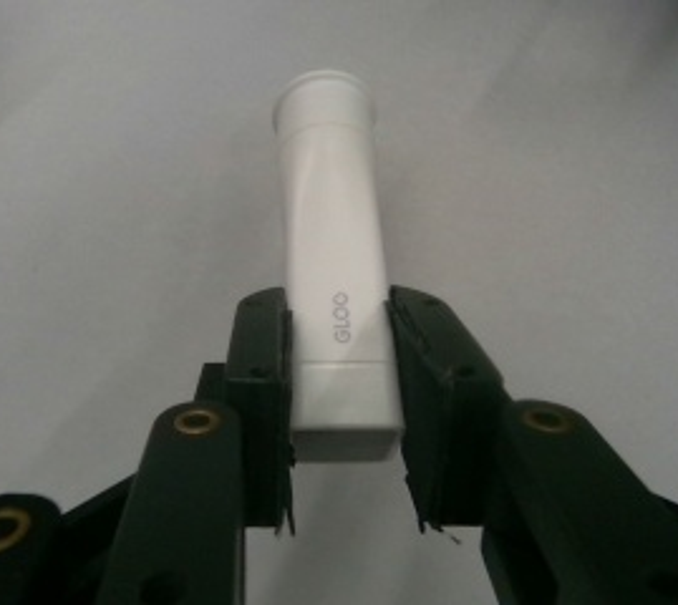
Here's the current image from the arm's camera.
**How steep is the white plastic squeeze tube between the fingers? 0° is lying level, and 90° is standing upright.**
1°

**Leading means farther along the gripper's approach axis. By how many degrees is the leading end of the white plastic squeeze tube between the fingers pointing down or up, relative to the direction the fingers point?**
47° up

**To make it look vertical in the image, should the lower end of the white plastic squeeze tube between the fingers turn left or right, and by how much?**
turn it 5° left

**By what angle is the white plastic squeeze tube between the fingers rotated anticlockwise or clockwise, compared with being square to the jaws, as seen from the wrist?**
2° anticlockwise

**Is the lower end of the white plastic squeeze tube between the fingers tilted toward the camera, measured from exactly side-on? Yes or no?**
yes

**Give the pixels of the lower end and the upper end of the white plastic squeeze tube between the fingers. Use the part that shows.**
348,461 and 316,71

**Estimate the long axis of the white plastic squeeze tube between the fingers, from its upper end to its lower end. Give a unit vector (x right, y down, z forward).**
(0.08, 0.90, -0.43)

